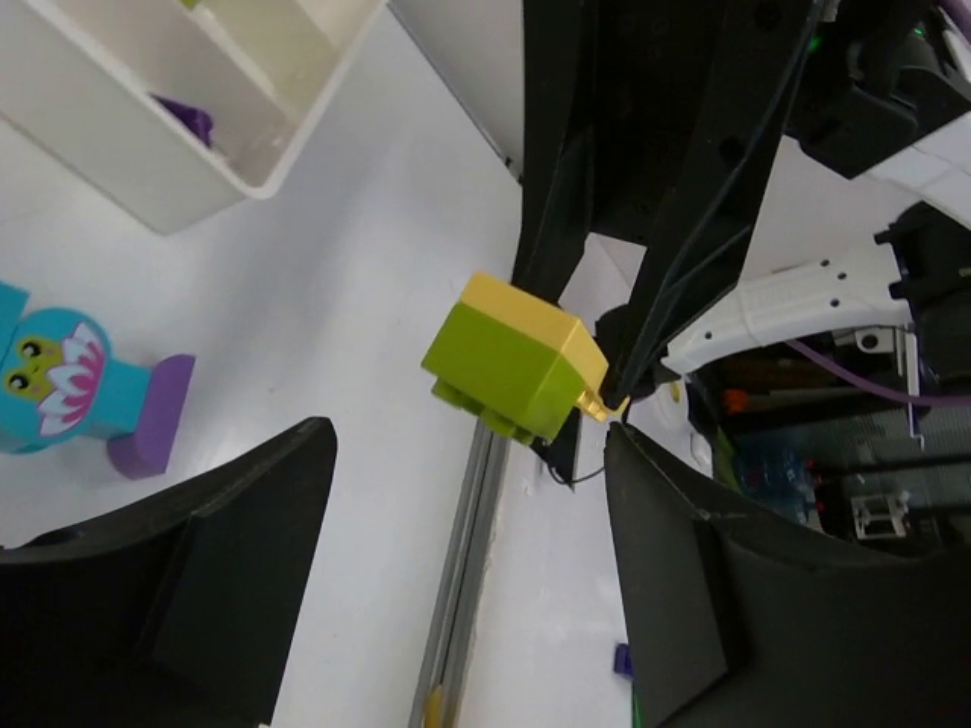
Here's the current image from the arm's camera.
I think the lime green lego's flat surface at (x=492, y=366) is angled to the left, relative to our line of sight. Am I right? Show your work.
Normal (right, down, forward): [-0.36, -0.19, -0.91]
Result: Yes.
